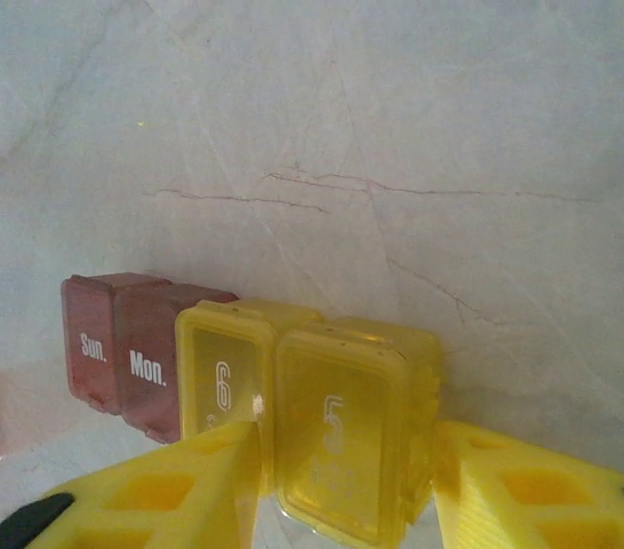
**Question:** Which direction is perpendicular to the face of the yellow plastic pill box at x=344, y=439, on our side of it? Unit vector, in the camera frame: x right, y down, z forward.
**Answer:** (-0.55, 0.11, -0.83)

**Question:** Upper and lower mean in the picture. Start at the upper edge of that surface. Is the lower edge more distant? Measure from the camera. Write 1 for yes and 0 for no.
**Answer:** 1

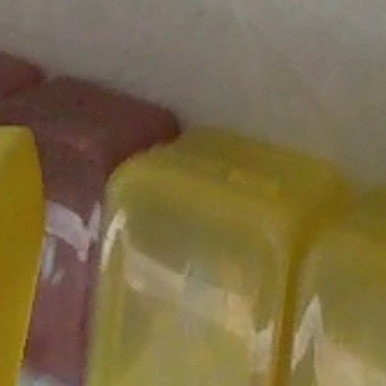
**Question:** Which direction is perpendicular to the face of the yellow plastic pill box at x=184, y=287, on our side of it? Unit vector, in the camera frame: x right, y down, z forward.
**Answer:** (-0.51, 0.32, -0.79)

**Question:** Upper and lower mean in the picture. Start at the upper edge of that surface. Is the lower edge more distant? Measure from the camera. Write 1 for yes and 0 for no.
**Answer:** 1

